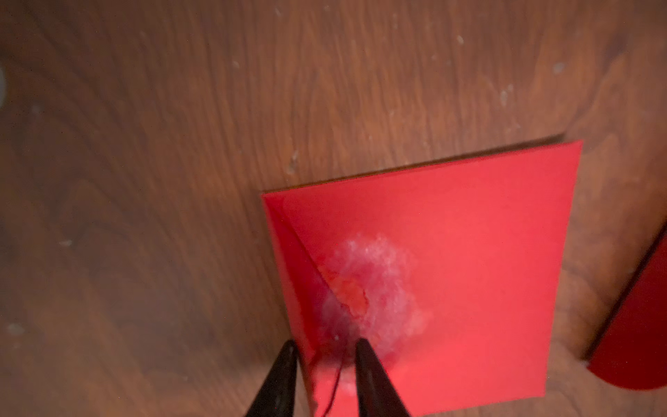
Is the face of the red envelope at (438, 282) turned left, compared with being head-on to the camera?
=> no
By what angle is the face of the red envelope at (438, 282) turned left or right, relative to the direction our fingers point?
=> right by 4°
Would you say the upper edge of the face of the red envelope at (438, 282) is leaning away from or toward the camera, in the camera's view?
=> toward
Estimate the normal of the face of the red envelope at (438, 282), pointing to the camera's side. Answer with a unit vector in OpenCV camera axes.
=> [0.10, 0.22, -0.97]
